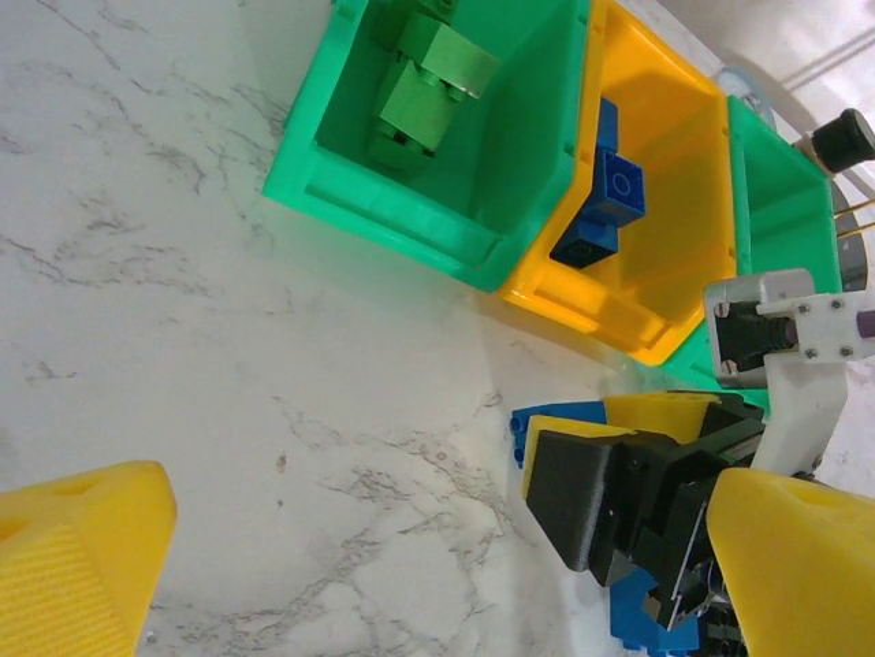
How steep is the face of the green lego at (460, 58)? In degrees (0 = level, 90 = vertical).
51 degrees
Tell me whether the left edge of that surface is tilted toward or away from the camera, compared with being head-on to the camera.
toward
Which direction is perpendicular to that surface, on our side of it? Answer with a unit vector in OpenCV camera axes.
[0.21, 0.57, -0.80]
